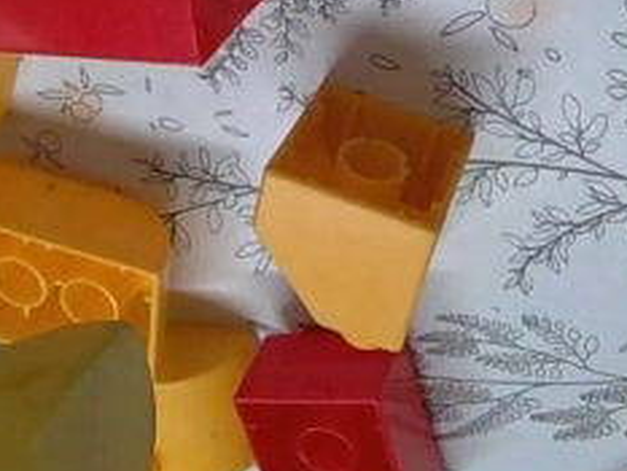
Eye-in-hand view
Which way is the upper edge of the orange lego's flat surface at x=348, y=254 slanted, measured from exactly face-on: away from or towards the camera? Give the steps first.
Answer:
Normal (right, down, forward): (-0.30, 0.59, -0.75)
Result: Towards the camera
